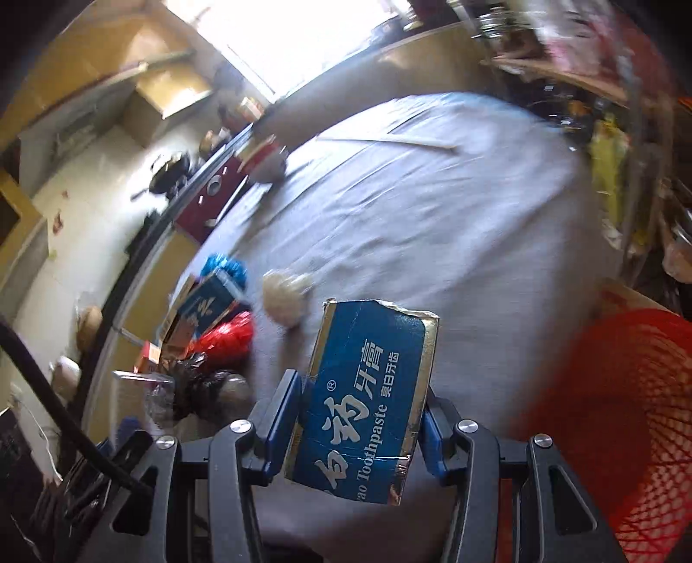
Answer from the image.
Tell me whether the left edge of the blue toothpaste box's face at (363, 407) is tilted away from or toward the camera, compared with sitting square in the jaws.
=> Away.
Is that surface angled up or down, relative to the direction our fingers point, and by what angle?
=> 38° up.
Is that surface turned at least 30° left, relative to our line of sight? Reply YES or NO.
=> NO
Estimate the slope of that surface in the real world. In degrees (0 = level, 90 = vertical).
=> 16°.
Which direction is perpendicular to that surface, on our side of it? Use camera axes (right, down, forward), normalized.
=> [-0.38, -0.45, -0.81]
